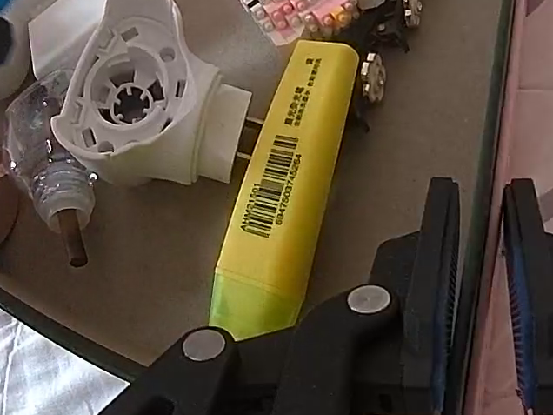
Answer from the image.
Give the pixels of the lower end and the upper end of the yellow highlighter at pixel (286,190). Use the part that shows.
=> (249,343) and (332,39)
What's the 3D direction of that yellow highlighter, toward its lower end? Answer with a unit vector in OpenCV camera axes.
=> x=-0.28, y=0.95, z=-0.14
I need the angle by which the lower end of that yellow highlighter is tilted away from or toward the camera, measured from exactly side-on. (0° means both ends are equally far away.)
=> Toward by 11 degrees
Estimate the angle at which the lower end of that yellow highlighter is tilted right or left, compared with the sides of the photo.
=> Left by 15 degrees
